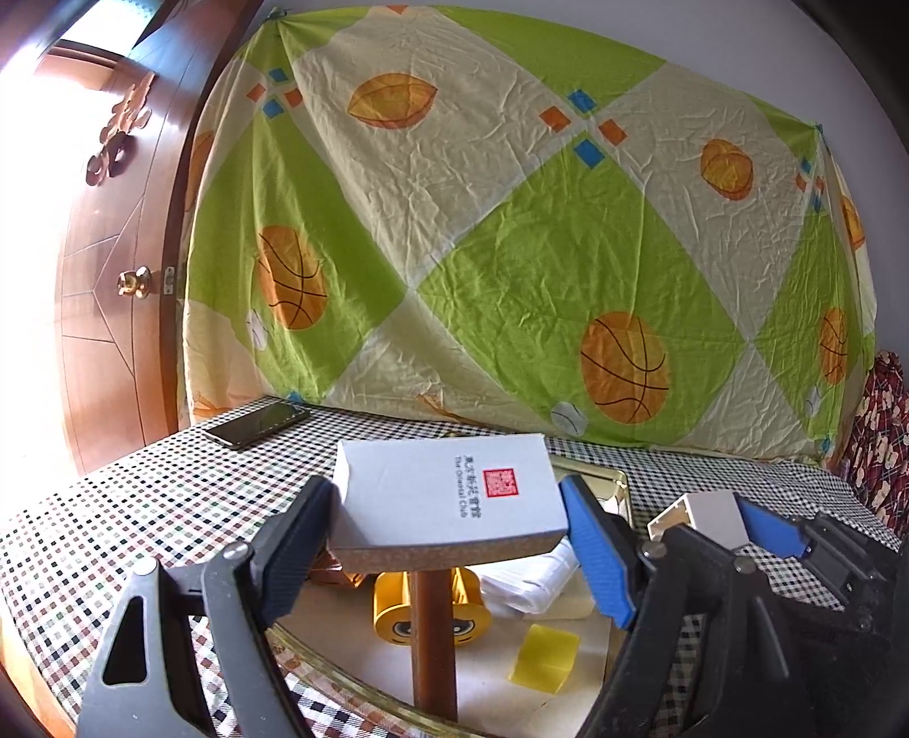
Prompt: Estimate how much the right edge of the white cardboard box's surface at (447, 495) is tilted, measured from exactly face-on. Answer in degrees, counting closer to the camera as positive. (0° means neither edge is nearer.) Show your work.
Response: Normal (right, down, forward): (0.04, -0.75, -0.66)
Result: -2

